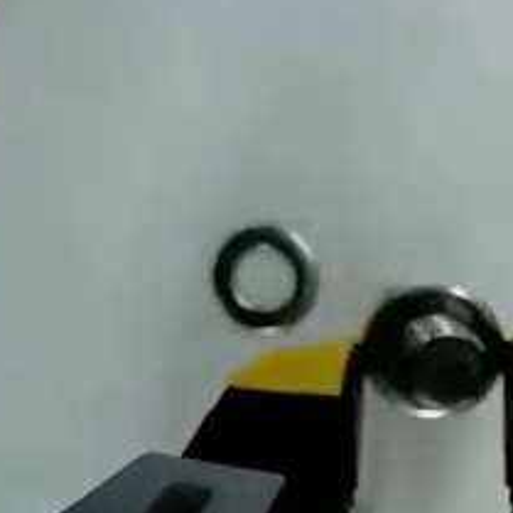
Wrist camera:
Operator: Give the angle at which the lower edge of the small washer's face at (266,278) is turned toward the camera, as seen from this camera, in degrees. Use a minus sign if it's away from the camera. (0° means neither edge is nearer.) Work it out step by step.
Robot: Normal (right, down, forward): x=-0.20, y=0.00, z=-0.98
Result: -3
